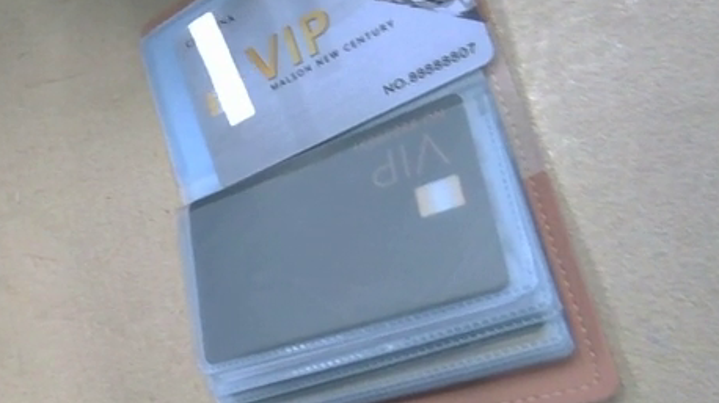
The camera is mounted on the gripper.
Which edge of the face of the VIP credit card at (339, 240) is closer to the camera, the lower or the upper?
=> Lower
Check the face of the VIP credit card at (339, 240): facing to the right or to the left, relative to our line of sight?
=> Left
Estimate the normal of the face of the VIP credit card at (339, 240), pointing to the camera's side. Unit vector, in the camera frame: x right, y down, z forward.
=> [-0.35, -0.32, -0.88]
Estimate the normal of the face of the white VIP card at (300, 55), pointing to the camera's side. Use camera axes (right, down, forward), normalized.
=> [-0.30, -0.04, -0.95]
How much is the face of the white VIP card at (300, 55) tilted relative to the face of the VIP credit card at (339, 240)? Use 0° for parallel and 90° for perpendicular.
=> 17 deg
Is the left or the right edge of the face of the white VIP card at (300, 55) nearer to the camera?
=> Right
